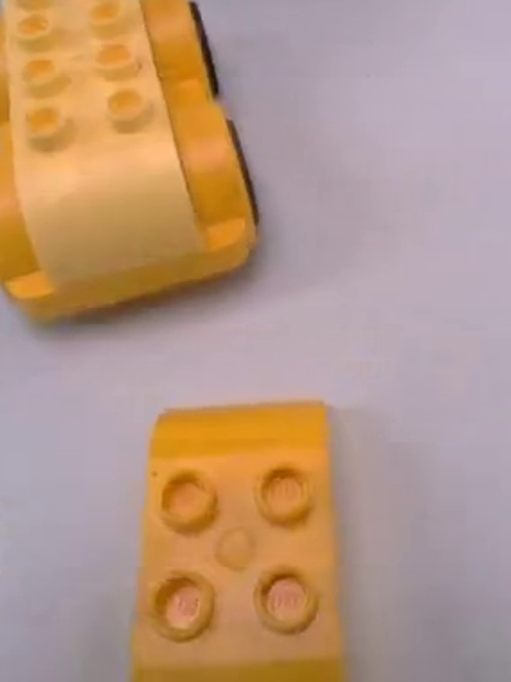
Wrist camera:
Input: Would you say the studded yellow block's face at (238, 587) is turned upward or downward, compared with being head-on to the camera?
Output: Up
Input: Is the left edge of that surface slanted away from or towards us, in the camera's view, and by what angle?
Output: Away by 7 deg
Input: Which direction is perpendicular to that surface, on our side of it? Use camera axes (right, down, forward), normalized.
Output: [-0.10, -0.47, -0.87]
